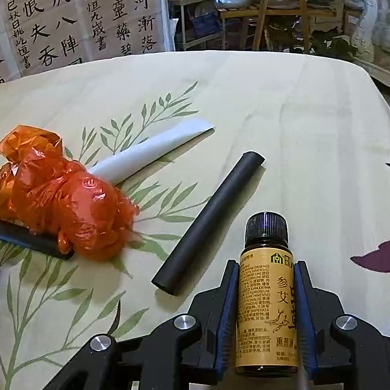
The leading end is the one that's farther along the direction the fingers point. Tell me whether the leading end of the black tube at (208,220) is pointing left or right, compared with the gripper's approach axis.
Right

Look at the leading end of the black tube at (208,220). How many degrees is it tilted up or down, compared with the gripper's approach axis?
36° up

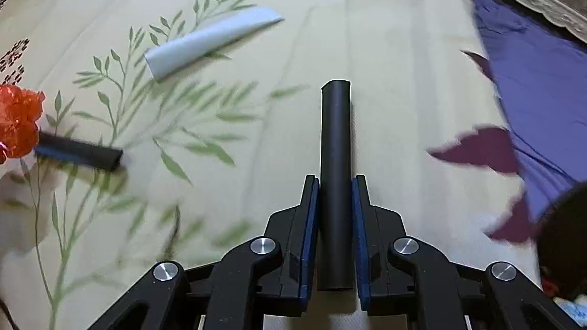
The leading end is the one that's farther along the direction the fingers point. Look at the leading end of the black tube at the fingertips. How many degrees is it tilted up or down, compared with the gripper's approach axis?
38° up

